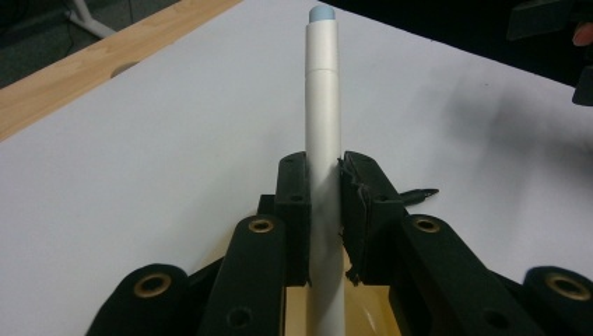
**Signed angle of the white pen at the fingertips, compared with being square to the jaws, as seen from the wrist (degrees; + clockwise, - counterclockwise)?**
-2

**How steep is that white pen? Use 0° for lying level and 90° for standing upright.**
37°

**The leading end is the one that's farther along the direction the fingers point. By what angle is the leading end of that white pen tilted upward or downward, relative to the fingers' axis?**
upward by 72°

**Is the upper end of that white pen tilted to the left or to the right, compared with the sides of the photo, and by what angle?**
to the left by 2°

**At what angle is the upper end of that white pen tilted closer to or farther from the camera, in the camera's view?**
closer to the camera by 1°

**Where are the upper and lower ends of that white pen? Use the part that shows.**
x=320, y=6 and x=328, y=335

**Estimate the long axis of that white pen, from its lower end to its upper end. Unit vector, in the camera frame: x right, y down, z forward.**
(-0.03, -1.00, 0.00)

